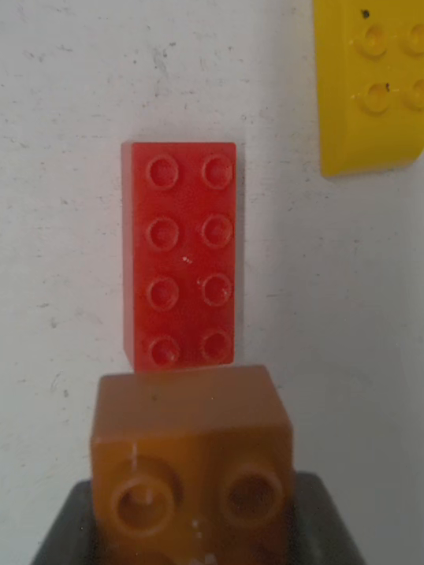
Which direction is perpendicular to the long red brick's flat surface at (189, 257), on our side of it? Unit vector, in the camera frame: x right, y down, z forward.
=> x=0.33, y=0.18, z=-0.93
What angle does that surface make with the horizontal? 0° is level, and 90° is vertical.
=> 5 degrees.
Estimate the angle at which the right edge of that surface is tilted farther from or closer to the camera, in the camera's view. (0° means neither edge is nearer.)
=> Farther by 17 degrees.
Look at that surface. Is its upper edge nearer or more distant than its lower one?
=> Nearer.
